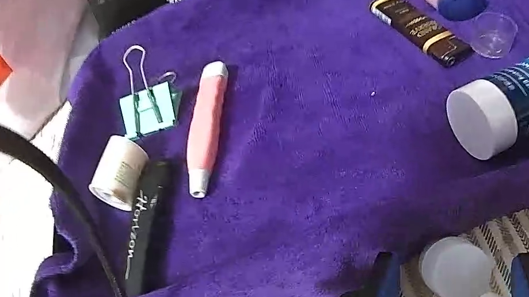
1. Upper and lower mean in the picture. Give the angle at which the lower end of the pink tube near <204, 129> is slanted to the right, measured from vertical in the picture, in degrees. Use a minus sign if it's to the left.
-10
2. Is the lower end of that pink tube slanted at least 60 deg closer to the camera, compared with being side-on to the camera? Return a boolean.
False
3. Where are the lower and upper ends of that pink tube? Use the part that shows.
<196, 197> and <219, 61>
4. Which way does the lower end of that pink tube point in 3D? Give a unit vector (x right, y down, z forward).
[-0.03, 0.84, -0.55]
